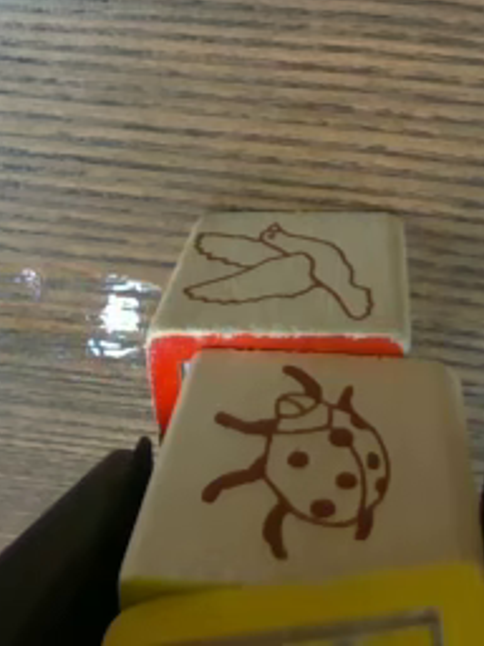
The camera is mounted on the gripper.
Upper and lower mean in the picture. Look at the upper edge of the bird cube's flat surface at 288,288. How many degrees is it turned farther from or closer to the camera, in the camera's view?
Farther by 59°

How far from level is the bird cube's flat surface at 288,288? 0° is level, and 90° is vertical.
89°

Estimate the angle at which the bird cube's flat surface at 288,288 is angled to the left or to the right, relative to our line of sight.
Left by 4°

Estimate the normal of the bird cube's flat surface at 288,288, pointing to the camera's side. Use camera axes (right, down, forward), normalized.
[-0.07, -0.84, -0.54]

